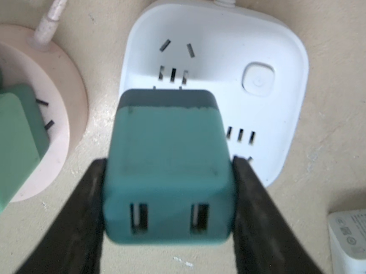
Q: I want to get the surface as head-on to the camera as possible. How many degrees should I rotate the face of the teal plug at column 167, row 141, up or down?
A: Turn it down by 41 degrees
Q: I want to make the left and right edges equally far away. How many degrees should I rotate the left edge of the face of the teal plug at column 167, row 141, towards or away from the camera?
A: Turn it towards the camera by 2 degrees
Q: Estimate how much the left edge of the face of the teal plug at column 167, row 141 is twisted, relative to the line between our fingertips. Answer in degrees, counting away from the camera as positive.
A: 1
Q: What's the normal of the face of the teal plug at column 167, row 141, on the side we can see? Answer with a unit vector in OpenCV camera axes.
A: x=0.01, y=-0.67, z=-0.75
